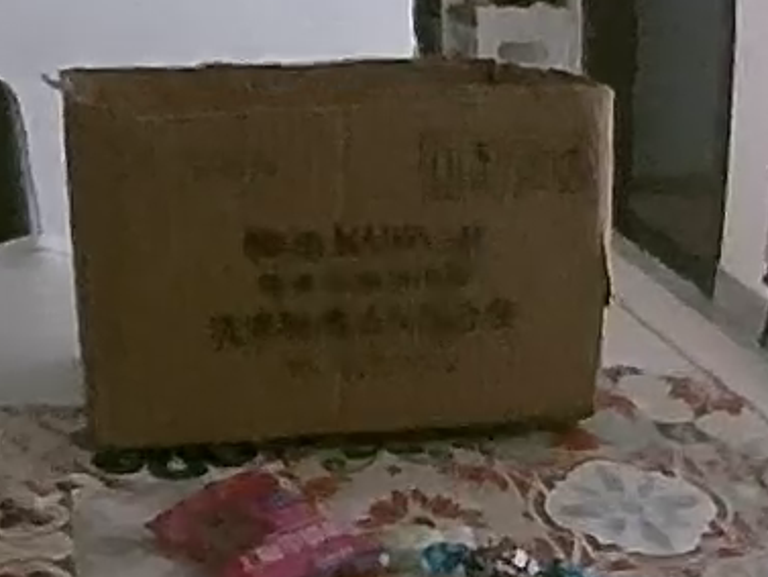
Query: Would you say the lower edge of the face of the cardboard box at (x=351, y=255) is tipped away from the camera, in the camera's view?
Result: yes
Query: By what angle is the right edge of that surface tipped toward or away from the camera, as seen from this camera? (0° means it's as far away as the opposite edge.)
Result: 13 degrees away from the camera
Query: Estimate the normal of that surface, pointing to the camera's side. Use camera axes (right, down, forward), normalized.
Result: [0.24, 0.28, -0.93]
